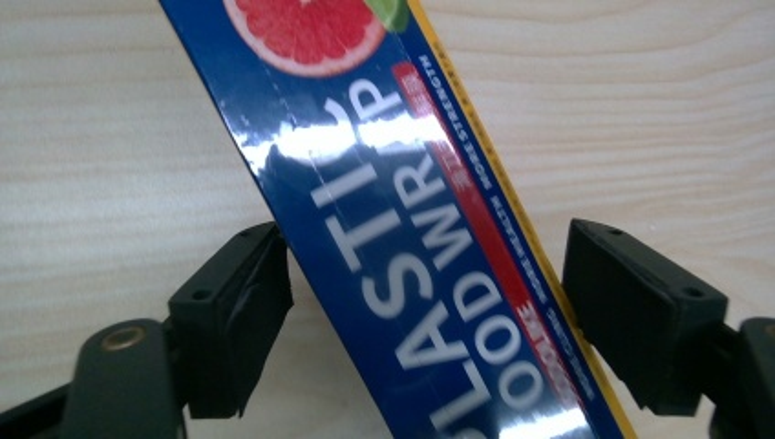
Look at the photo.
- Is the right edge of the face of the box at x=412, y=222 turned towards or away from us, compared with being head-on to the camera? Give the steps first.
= Normal (right, down, forward): x=0.16, y=0.01, z=-0.99
Result: away
